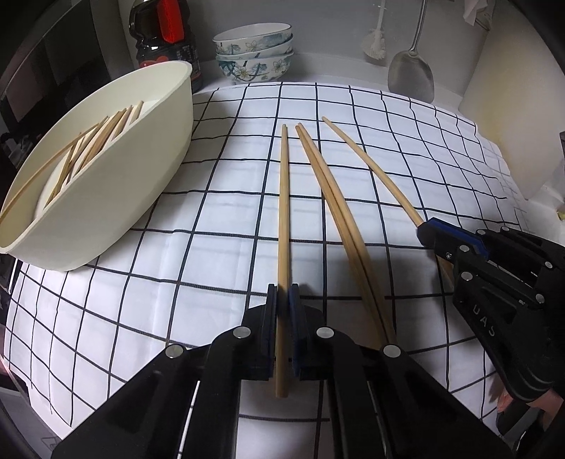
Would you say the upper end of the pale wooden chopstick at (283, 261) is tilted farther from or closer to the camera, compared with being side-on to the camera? farther from the camera
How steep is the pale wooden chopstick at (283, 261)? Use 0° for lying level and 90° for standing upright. 0 deg
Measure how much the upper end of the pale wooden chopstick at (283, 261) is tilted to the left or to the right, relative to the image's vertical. to the right by 1 deg
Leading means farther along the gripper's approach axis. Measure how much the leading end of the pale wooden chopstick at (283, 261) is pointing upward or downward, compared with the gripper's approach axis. upward by 45 deg
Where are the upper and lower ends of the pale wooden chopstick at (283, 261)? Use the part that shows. (284, 124) and (281, 397)
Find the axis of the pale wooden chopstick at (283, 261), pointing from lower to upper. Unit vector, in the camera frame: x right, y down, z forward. x=0.01, y=-0.86, z=0.52
